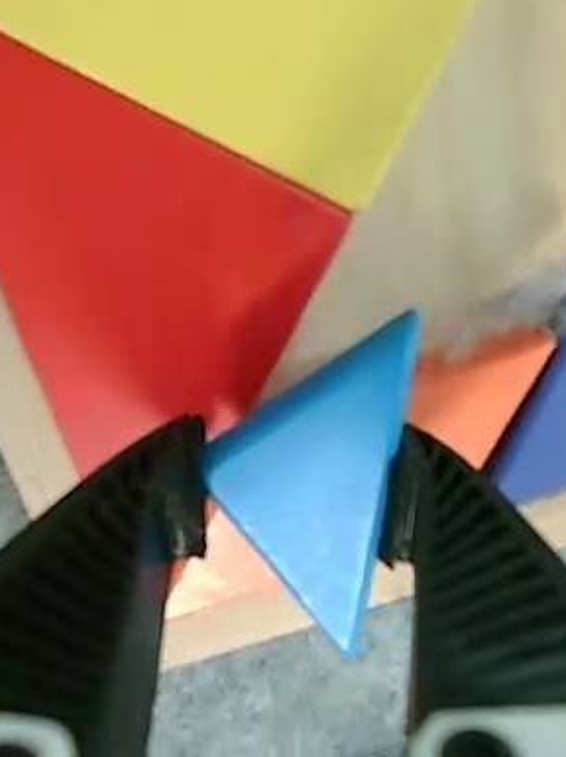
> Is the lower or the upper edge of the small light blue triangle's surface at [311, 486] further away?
The lower edge
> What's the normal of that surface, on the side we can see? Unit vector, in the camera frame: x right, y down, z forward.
[-0.02, 0.12, -0.99]
